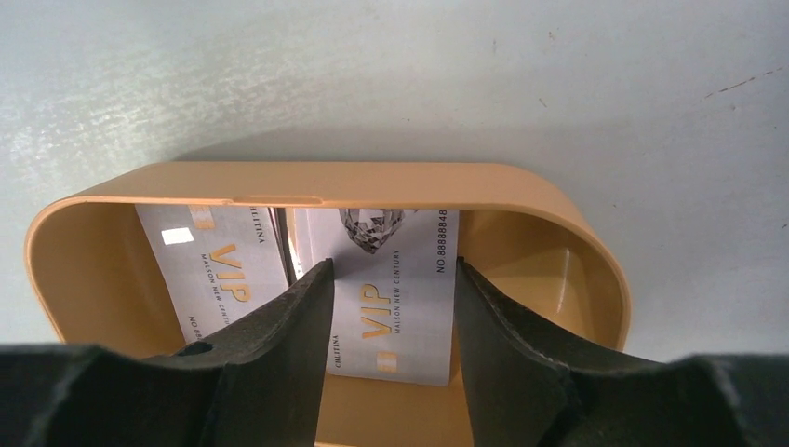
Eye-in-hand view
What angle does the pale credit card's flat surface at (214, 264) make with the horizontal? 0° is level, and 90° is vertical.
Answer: 3°
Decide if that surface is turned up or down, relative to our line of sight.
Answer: down
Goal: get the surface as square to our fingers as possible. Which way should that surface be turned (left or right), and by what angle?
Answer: turn it right by 8°
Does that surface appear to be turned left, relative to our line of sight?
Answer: yes
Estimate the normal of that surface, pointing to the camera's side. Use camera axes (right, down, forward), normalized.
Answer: x=-0.13, y=0.47, z=-0.87
